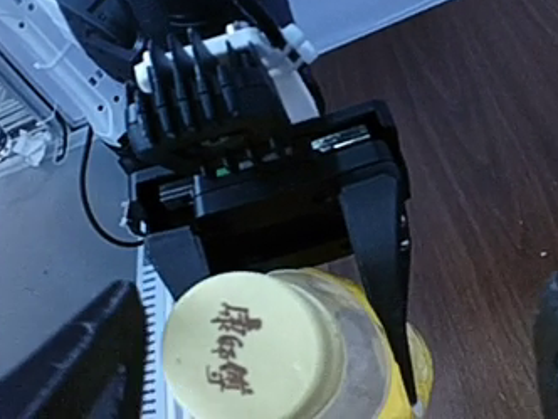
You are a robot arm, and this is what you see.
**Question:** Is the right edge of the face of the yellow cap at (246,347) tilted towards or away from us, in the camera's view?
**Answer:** towards

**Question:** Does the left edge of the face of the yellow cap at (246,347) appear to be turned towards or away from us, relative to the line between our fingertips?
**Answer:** away

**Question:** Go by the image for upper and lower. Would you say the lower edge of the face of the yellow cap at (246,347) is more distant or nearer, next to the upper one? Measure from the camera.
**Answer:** nearer

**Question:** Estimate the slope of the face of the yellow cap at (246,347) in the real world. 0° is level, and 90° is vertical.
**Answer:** 8 deg

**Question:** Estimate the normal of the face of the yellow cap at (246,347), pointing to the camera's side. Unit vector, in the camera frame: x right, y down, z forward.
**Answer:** x=-0.33, y=-0.41, z=-0.85

